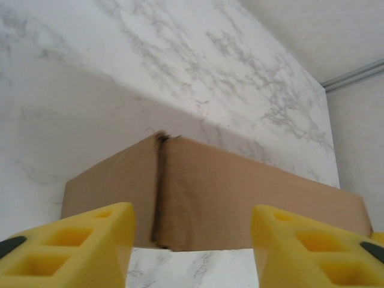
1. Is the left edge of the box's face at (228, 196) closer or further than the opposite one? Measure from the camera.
closer
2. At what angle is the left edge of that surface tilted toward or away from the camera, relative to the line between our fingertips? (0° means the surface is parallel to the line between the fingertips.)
41° toward the camera
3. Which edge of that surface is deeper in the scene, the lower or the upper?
the upper edge
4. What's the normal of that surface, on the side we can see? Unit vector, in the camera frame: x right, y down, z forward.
x=0.64, y=-0.27, z=-0.72
